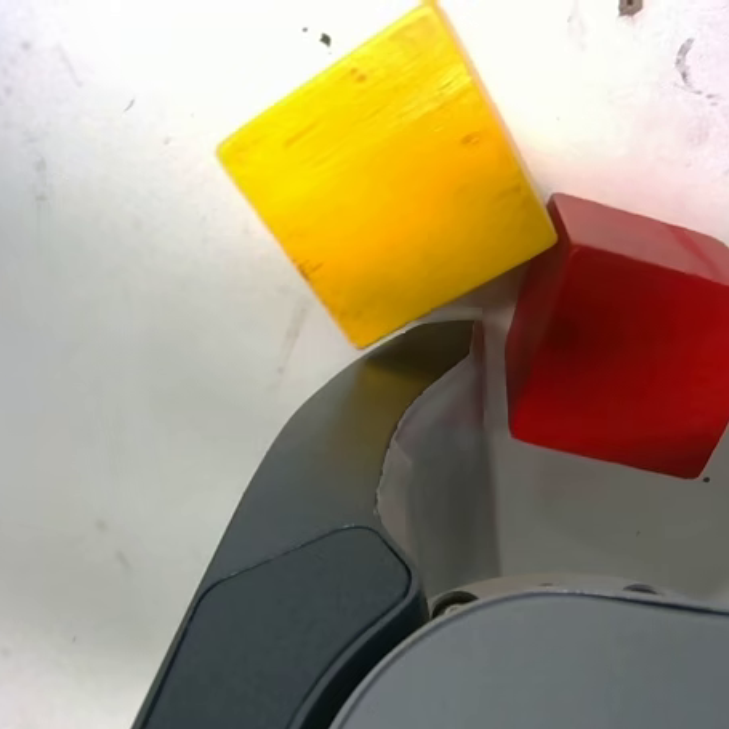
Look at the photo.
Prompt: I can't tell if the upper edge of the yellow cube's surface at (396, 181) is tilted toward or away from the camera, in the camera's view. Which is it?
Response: toward

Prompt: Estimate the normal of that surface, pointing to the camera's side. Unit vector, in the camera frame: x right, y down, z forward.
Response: x=-0.16, y=0.45, z=-0.88

